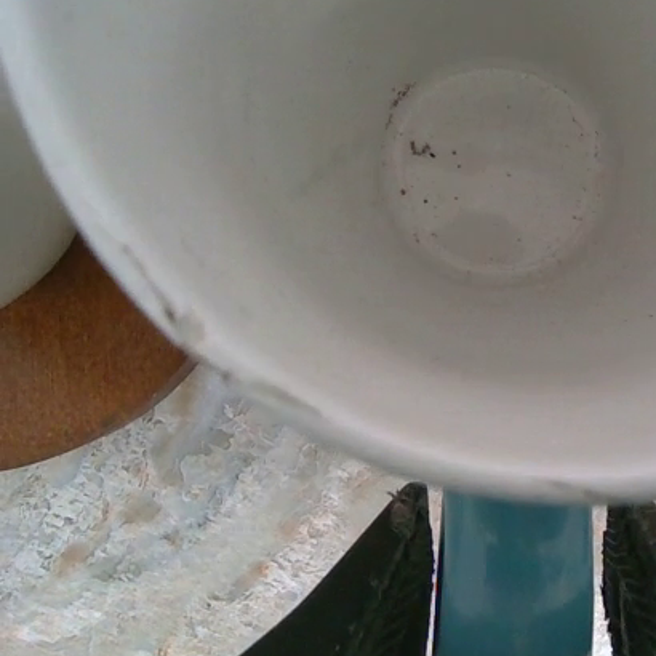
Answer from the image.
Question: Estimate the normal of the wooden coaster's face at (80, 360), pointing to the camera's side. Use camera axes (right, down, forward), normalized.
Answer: x=-0.12, y=0.11, z=-0.99

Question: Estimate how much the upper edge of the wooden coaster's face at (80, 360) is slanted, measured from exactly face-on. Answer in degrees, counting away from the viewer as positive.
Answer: -10

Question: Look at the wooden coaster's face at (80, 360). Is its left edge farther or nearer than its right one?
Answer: Farther.

